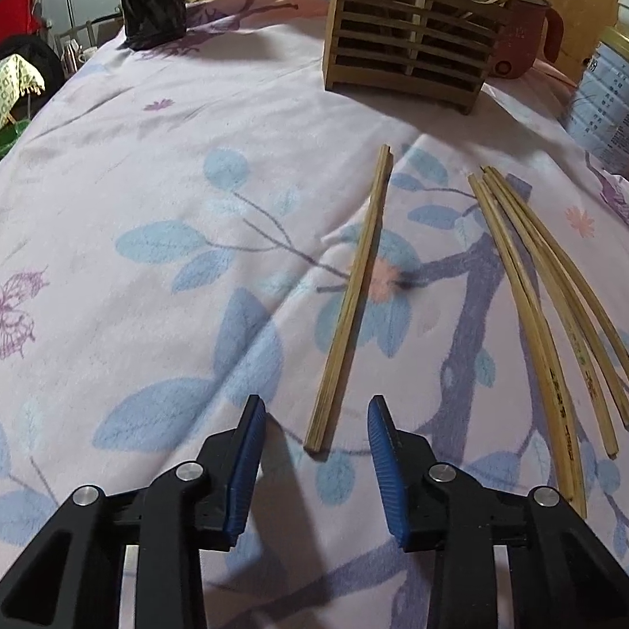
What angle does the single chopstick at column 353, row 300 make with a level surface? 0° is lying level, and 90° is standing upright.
0 deg
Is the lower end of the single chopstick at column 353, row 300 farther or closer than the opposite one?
closer
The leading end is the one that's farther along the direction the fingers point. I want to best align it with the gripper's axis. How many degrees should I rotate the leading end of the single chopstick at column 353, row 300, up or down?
turn it down by 45 deg
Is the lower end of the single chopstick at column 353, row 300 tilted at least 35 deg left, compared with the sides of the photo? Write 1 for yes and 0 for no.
0
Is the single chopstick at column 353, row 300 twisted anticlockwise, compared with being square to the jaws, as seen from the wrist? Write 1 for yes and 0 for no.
0
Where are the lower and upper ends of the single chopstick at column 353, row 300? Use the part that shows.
column 313, row 455 and column 389, row 145
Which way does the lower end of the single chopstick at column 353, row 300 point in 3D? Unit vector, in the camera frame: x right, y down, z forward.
(-0.26, 0.83, -0.49)
